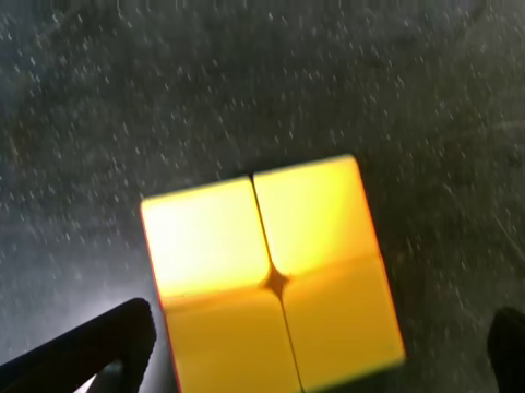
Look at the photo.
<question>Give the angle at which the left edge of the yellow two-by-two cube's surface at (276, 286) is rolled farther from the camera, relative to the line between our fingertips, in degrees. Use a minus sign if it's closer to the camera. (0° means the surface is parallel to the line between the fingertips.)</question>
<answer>-8</answer>
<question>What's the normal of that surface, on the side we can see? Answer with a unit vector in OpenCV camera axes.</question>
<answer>x=-0.03, y=-0.13, z=-0.99</answer>
